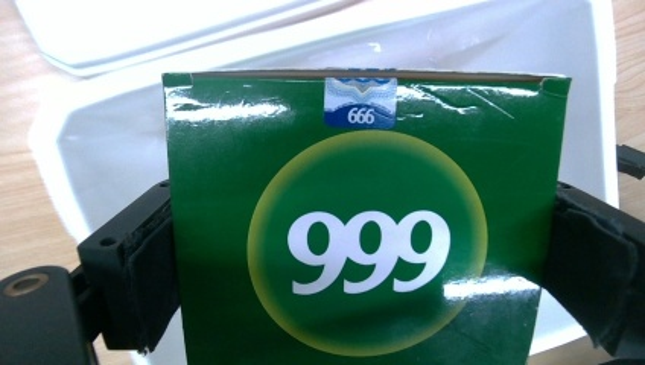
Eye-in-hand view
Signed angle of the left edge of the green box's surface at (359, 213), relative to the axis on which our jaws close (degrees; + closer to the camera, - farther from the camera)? 3
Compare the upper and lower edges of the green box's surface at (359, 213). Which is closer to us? The upper edge.
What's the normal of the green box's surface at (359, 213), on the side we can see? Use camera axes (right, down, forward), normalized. x=0.05, y=0.19, z=-0.98
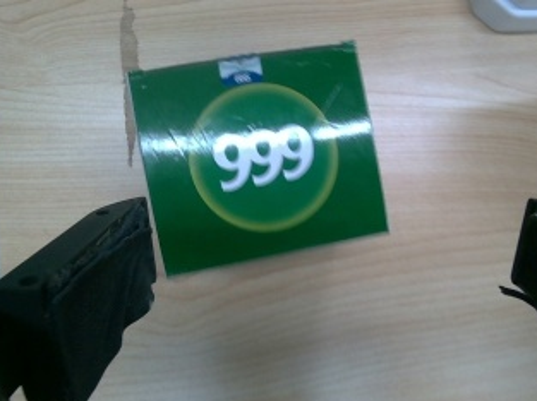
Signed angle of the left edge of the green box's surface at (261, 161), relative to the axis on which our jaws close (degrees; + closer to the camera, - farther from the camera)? 8
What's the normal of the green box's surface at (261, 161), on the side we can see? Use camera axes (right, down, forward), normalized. x=0.06, y=0.00, z=-1.00
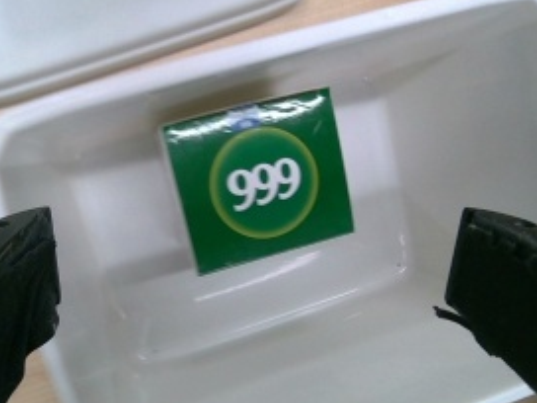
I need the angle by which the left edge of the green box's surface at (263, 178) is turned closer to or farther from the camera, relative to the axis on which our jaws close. 9 degrees closer to the camera.
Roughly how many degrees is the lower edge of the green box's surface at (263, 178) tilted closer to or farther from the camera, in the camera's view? 4 degrees farther from the camera.
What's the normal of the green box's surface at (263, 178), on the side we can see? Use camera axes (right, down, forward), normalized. x=0.29, y=0.11, z=-0.95
